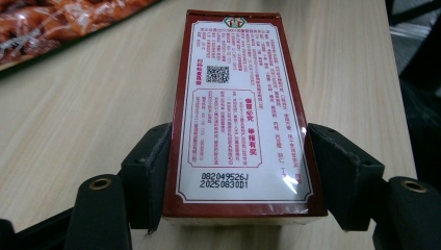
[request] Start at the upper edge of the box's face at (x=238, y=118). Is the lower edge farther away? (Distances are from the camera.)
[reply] No
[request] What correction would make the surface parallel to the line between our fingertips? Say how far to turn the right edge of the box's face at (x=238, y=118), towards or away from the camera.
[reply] Turn it towards the camera by 3 degrees
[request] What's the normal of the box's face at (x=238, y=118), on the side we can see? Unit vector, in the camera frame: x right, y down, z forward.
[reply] (0.05, -0.52, -0.86)
